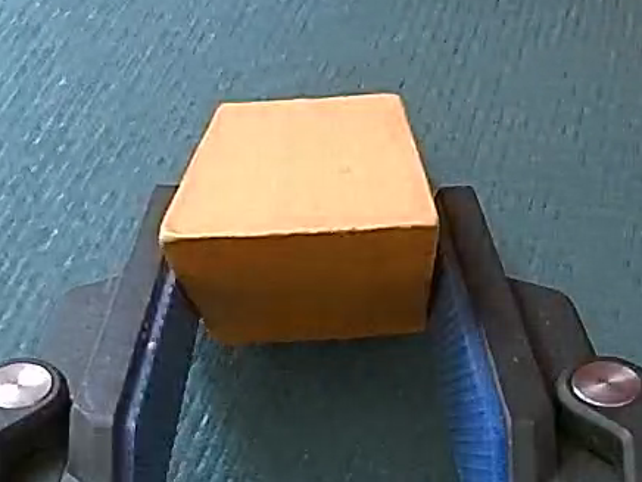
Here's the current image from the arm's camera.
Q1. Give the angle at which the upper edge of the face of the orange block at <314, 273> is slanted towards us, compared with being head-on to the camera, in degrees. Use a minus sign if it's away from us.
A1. 58

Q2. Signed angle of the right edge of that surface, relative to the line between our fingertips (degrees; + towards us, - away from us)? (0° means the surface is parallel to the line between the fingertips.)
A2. -2

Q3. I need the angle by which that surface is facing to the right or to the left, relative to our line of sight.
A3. 4° to the right.

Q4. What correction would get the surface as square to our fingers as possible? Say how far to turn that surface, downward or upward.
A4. Turn it 24° upward.

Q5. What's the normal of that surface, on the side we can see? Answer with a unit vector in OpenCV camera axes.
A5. (0.04, 0.83, -0.56)

